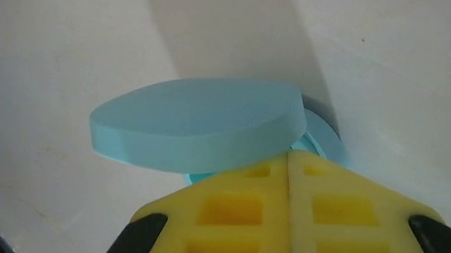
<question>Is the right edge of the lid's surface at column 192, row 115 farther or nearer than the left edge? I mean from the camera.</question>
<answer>Nearer</answer>
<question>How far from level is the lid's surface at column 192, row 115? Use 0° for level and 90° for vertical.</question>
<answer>87 degrees</answer>
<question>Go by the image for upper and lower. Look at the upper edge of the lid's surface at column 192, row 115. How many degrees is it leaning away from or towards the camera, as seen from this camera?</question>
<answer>70 degrees away from the camera</answer>
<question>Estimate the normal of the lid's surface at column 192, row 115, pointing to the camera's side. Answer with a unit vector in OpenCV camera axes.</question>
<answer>(-0.13, -0.92, -0.38)</answer>
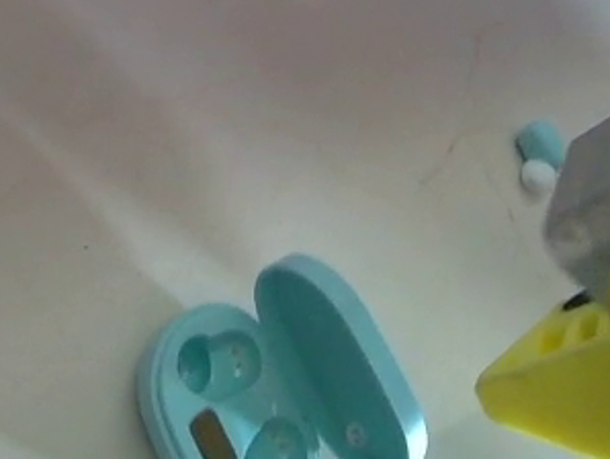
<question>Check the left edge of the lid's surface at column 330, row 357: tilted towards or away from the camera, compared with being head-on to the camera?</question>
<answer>Away from the camera</answer>
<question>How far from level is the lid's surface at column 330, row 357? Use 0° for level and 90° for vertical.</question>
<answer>89 degrees</answer>
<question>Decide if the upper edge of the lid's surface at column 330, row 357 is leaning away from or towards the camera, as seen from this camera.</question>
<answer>Towards the camera</answer>
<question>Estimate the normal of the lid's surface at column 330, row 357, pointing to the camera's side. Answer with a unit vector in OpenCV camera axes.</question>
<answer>(-0.64, 0.47, -0.60)</answer>
